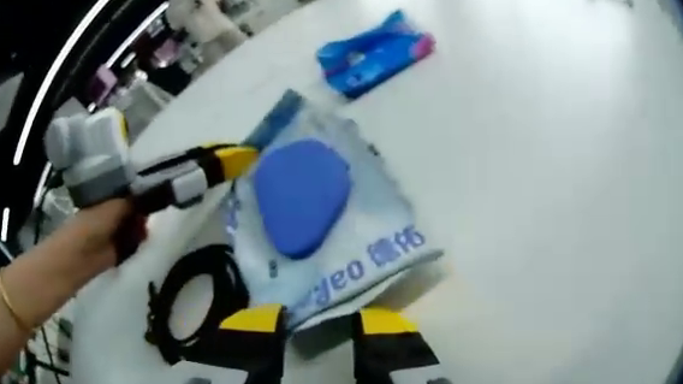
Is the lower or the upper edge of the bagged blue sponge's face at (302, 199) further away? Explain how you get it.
Normal (right, down, forward): (-0.39, -0.54, -0.75)
Result: upper

